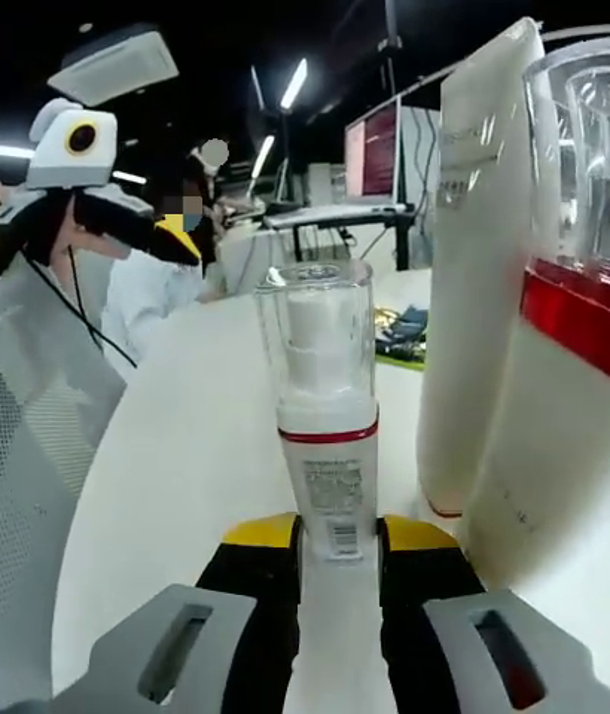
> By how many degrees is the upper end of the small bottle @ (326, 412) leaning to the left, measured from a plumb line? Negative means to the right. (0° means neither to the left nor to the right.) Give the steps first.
Ends: upper (313, 262); lower (341, 560)
Axis, lower to upper (right, down, forward): x=-0.10, y=-0.94, z=-0.34
Up: x=-0.12, y=-0.88, z=-0.45
Result: -1
